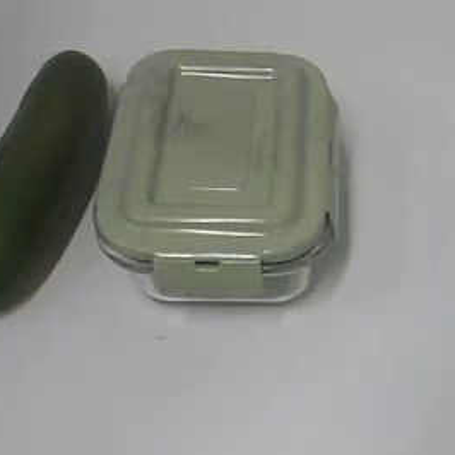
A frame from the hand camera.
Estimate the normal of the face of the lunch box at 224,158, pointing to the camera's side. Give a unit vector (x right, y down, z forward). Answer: [-0.08, -0.68, -0.73]
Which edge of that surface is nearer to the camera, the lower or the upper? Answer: the lower edge
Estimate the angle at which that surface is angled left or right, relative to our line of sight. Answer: left by 6°
